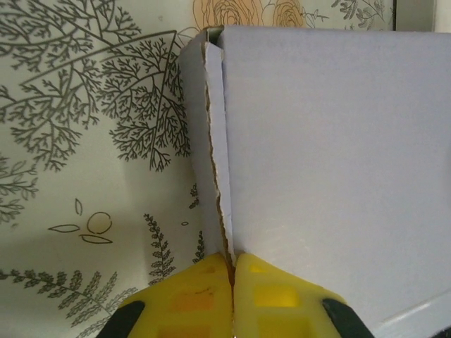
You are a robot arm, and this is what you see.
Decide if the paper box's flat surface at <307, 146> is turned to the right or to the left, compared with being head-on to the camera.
right
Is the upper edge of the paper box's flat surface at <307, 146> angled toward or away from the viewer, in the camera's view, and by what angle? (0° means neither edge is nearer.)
toward by 10°
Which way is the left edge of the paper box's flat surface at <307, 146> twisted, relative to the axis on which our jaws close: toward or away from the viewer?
toward
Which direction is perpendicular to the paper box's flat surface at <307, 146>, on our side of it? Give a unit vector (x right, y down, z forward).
[0.48, 0.18, -0.86]
